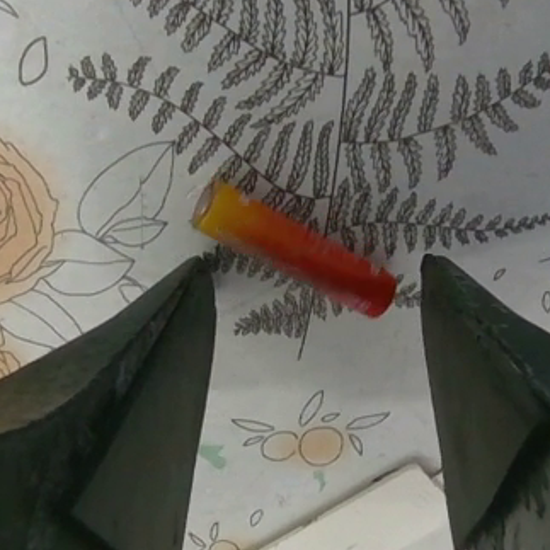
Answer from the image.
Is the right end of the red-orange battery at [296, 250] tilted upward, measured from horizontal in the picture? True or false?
false
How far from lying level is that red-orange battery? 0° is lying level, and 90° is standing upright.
0°
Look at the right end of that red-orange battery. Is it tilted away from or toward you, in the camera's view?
away
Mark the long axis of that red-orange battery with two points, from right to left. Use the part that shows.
[392, 301] and [200, 198]
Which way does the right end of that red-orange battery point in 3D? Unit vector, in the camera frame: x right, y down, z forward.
x=0.83, y=0.43, z=0.35
